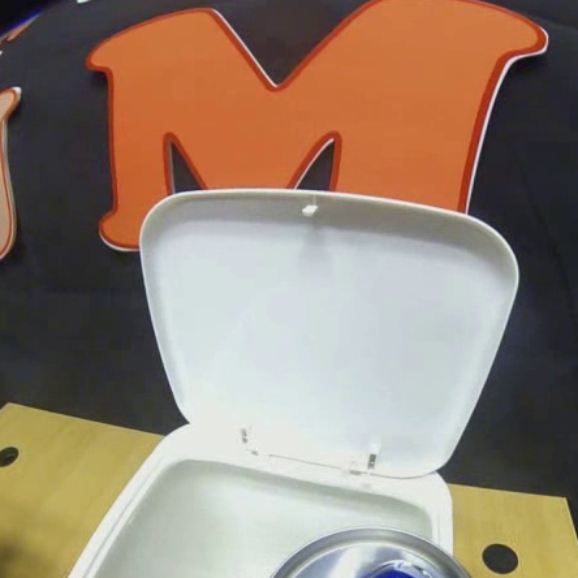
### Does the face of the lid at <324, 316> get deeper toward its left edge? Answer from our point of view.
Yes

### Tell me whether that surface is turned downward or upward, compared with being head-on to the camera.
Down

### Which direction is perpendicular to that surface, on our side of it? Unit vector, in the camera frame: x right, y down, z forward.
[-0.33, 0.42, -0.85]

